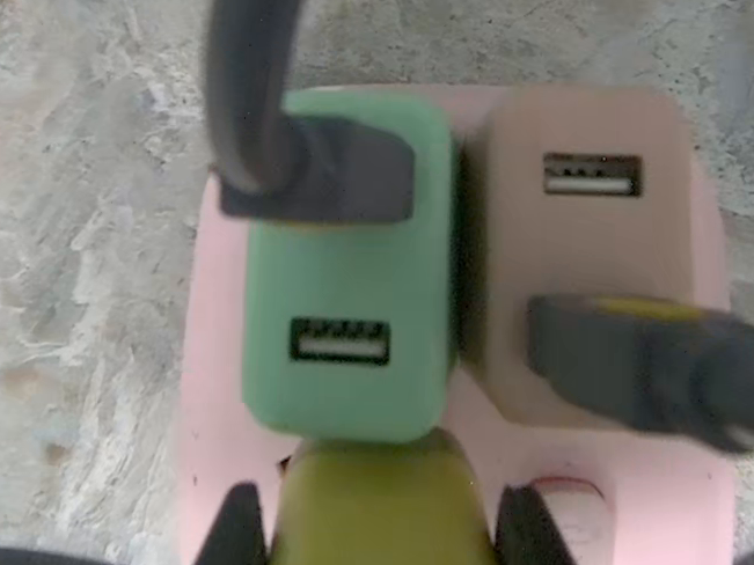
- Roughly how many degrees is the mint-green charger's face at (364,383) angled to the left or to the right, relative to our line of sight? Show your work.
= Normal (right, down, forward): [-0.02, 0.18, -0.98]
Result: 2 degrees to the left.
